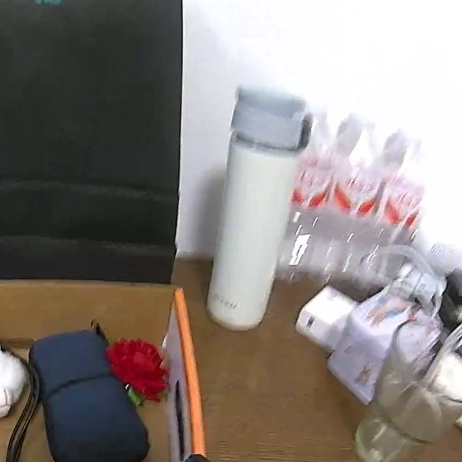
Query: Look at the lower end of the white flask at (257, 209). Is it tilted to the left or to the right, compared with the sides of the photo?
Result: left
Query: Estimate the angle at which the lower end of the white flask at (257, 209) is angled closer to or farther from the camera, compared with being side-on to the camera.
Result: 24° farther
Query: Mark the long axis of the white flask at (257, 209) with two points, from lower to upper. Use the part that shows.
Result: (231, 330) and (274, 89)
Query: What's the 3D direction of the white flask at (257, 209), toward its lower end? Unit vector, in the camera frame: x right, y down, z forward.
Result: [-0.17, 0.88, 0.44]
